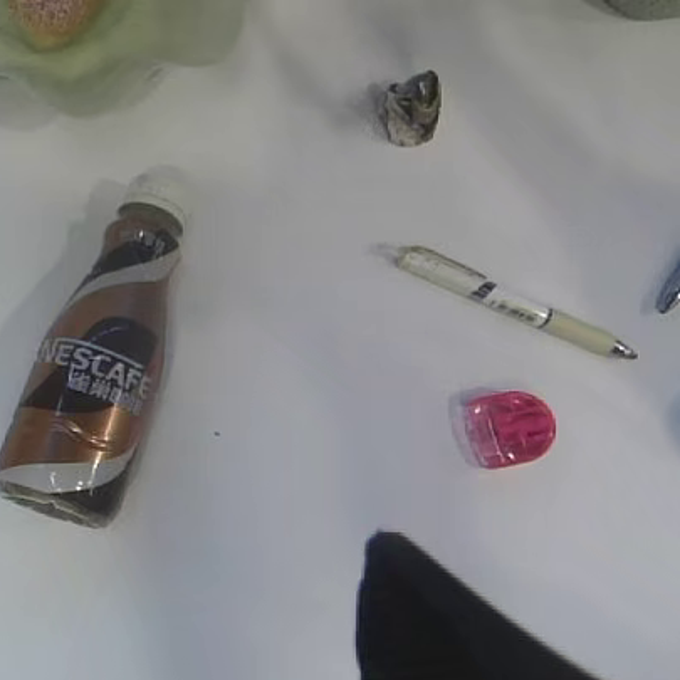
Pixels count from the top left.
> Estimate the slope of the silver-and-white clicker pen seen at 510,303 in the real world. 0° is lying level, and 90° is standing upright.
0°.
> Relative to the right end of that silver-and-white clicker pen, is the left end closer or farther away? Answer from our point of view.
Closer.
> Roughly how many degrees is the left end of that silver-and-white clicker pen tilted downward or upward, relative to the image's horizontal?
Up by 25°.
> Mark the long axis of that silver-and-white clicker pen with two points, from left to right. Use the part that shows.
397,251 and 635,360
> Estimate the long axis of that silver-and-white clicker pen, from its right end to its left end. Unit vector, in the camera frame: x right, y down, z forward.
(-0.88, -0.42, -0.23)
